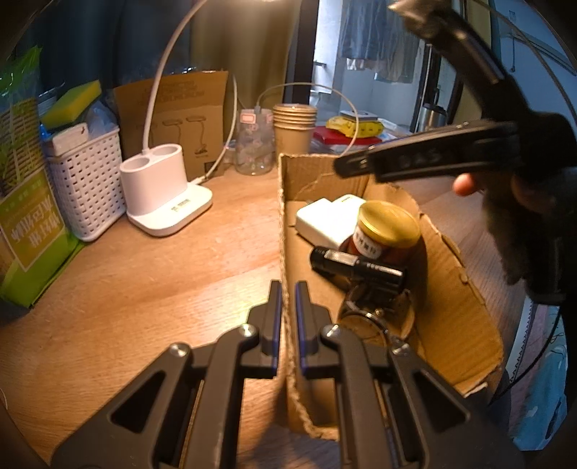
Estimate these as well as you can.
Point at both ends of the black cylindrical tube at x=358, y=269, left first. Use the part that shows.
x=310, y=255 and x=405, y=282
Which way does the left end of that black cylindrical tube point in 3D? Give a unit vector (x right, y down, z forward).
(-0.71, -0.17, 0.68)
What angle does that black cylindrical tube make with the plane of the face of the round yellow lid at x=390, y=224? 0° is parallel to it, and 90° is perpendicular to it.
22 degrees
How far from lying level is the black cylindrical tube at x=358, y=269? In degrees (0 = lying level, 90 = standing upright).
21 degrees
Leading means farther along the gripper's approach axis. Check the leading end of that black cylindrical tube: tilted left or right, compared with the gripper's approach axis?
left
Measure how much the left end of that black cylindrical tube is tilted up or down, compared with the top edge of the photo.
16 degrees up
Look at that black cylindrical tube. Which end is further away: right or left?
left
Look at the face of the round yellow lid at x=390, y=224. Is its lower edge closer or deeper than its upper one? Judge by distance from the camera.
closer
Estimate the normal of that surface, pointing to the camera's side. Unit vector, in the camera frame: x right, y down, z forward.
(0.07, -0.75, -0.66)
